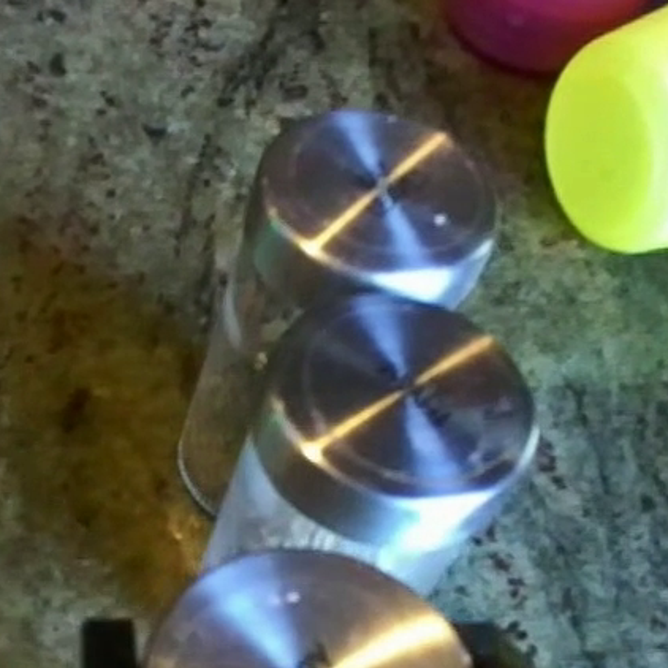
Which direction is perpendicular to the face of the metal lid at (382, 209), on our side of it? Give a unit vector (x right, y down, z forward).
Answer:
[0.20, -0.60, -0.77]
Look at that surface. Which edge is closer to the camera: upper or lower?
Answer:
Lower
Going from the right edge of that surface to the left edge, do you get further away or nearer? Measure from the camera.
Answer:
Nearer
